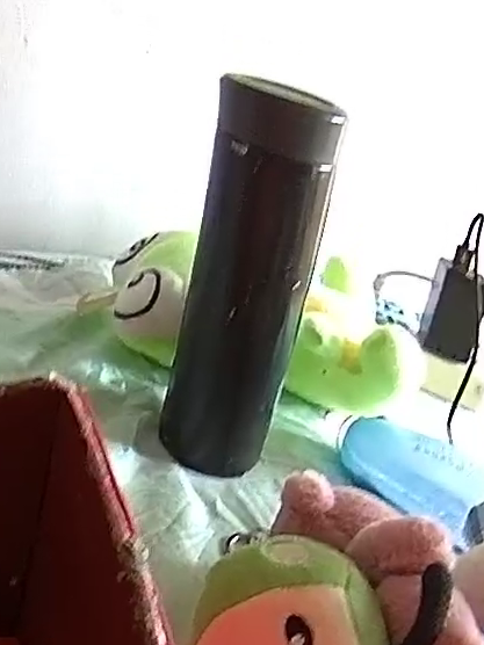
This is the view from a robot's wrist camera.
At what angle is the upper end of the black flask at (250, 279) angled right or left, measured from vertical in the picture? right by 13°
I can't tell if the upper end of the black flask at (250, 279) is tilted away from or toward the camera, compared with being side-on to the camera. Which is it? toward the camera
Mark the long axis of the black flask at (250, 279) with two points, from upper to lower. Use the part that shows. (286, 84) and (199, 474)
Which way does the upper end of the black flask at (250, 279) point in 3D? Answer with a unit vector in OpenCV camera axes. x=0.26, y=-0.89, z=-0.37
